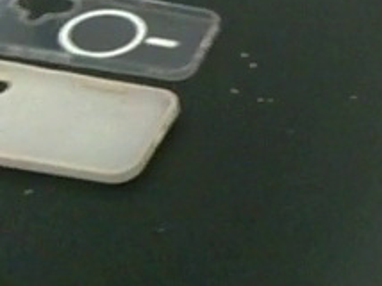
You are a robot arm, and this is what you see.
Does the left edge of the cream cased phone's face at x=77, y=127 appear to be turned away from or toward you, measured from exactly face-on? Away from me
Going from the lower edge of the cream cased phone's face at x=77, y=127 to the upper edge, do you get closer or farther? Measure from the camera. Farther
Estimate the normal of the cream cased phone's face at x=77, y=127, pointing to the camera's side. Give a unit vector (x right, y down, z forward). [-0.11, -0.65, -0.76]
